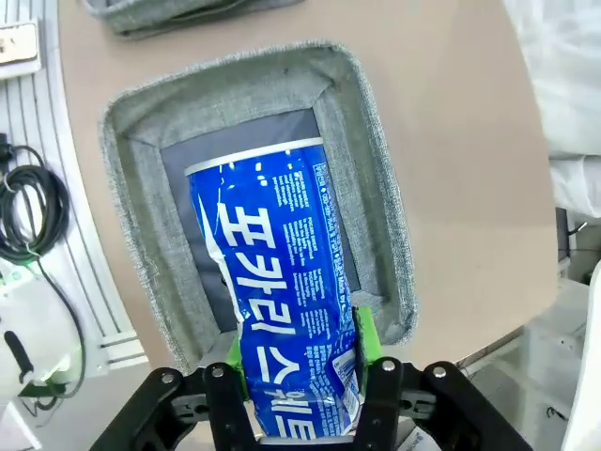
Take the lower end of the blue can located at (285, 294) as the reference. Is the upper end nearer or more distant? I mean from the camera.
nearer
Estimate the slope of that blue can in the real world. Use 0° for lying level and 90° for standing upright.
5°
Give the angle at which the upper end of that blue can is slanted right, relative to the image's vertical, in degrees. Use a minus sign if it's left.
-12
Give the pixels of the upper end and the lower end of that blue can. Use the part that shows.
(256, 148) and (317, 440)
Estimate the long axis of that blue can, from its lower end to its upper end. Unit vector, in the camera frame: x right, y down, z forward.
(-0.17, -0.96, -0.23)
